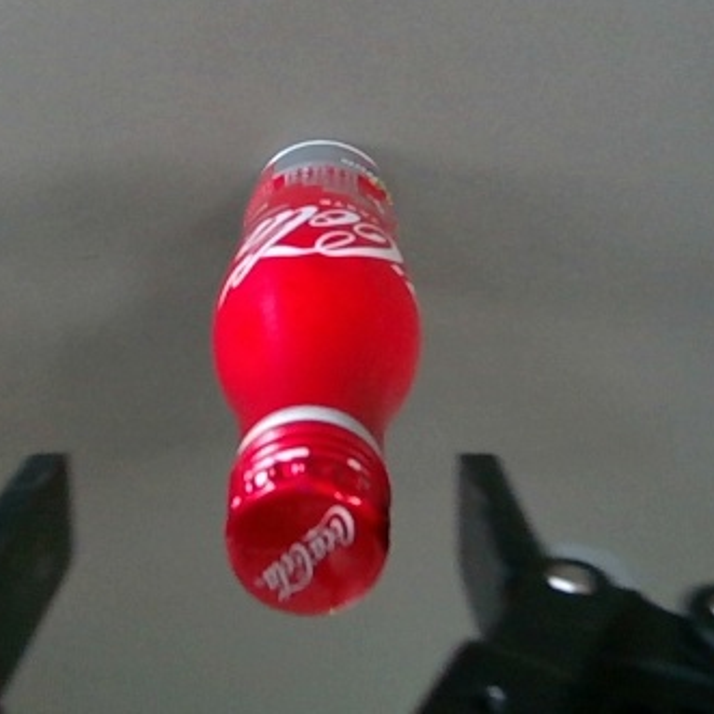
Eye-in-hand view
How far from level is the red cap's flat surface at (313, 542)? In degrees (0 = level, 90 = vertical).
6°
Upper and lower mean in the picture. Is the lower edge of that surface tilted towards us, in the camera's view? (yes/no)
no
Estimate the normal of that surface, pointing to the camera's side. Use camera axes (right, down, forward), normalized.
[0.03, 0.36, -0.93]
